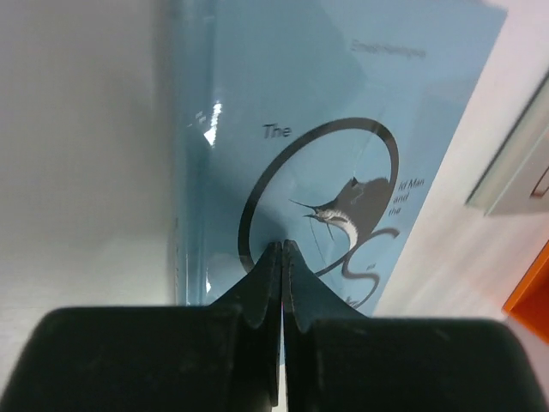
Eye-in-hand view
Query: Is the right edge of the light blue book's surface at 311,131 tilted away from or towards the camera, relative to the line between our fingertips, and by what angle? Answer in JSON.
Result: {"direction": "away", "degrees": 32}
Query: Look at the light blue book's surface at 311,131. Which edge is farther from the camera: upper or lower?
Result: the lower edge
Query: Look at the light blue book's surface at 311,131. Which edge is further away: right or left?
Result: the right edge
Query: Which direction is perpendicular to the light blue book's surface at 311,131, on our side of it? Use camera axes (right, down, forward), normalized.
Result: x=0.52, y=0.52, z=-0.68
